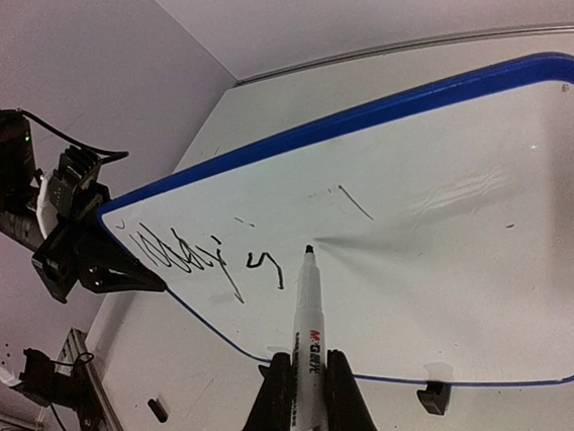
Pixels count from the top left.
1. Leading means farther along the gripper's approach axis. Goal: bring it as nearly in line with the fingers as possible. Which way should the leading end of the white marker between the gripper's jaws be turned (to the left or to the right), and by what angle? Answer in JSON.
{"turn": "none", "degrees": 0}
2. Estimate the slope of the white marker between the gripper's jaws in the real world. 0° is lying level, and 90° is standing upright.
21 degrees
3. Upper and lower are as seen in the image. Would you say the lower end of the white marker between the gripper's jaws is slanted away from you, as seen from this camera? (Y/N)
N
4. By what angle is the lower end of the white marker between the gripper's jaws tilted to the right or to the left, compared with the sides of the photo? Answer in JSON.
{"direction": "none", "degrees": 0}
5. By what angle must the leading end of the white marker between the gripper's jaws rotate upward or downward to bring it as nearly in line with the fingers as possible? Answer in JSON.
{"turn": "up", "degrees": 3}
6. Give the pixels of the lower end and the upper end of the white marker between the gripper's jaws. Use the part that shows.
column 309, row 430 and column 309, row 246
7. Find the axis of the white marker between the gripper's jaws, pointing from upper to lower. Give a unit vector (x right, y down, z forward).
[-0.06, 0.46, -0.88]
